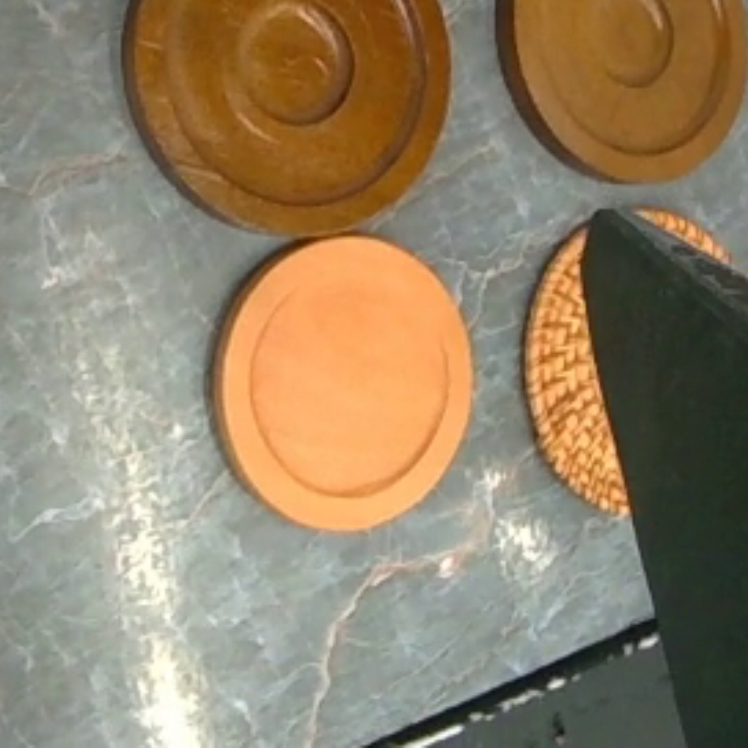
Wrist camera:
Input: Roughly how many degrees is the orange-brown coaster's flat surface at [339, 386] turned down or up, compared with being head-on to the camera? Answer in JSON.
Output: {"direction": "down", "degrees": 7}
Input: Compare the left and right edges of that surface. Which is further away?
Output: right
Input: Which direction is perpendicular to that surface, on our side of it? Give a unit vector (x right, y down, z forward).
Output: (0.51, 0.10, -0.86)
